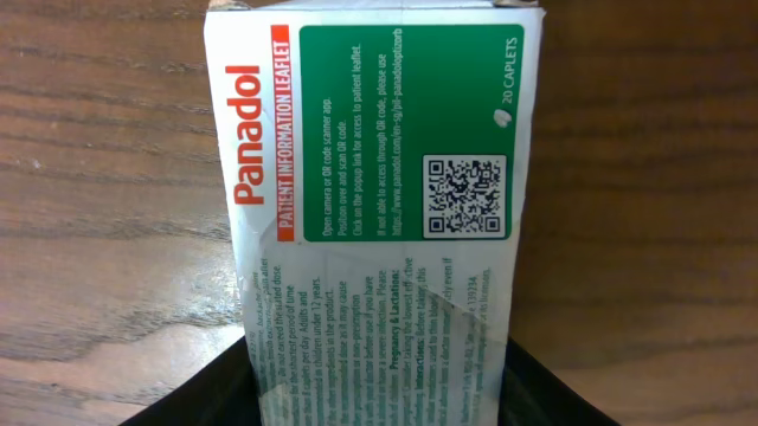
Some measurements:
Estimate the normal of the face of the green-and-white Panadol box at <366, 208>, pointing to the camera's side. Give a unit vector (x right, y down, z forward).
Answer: x=-0.01, y=0.19, z=-0.98
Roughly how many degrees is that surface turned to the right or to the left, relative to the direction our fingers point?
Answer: Left by 1 degree
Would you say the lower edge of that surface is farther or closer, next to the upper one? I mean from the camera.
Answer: Farther
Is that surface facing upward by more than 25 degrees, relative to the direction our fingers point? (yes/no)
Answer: No
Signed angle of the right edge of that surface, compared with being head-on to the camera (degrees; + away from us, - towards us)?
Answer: -2
